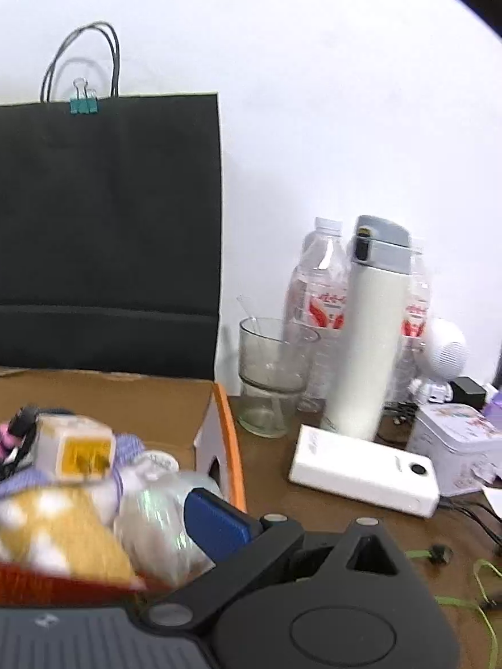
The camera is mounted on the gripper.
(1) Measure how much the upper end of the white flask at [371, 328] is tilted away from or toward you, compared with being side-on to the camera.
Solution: 14 degrees toward me
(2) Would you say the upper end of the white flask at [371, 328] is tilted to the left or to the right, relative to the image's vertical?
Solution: to the right
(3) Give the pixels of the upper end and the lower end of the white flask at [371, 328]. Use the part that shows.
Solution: [385, 219] and [344, 435]
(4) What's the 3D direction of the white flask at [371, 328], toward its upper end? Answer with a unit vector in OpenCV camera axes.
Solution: x=0.13, y=-0.95, z=-0.29
